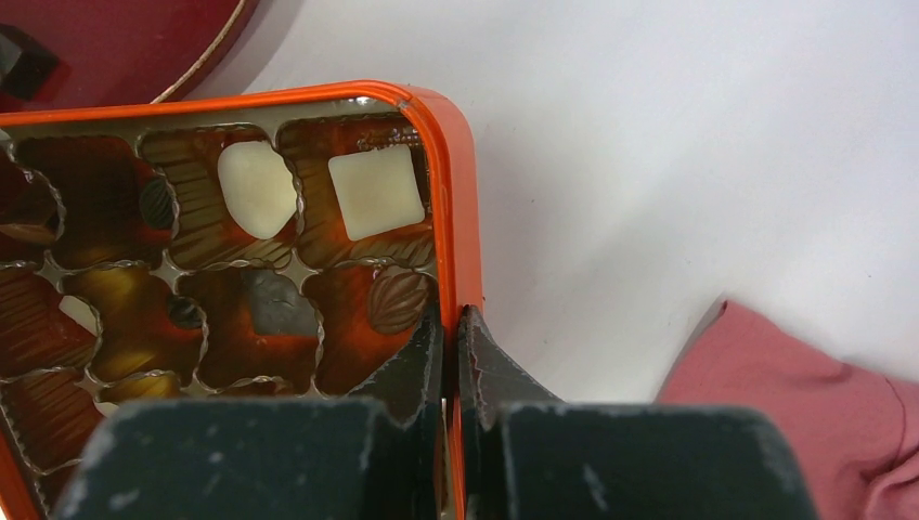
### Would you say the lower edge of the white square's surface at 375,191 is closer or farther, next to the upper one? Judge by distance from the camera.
Farther

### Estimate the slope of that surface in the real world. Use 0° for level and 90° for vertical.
10°

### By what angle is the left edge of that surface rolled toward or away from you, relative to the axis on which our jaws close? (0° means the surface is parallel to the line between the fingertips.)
1° toward

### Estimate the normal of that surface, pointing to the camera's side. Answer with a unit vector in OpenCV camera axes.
(0.02, 0.29, -0.96)

